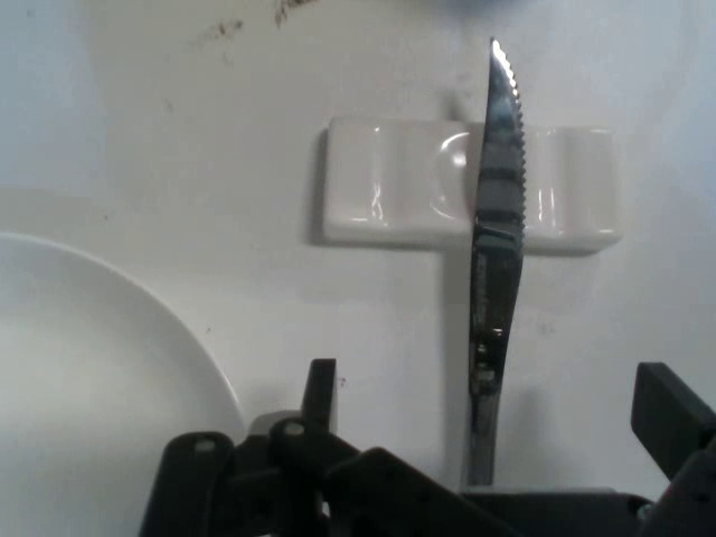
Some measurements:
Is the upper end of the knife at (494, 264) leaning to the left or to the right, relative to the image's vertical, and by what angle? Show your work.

Ends: upper (511, 38); lower (479, 487)
Result: to the right by 4 degrees

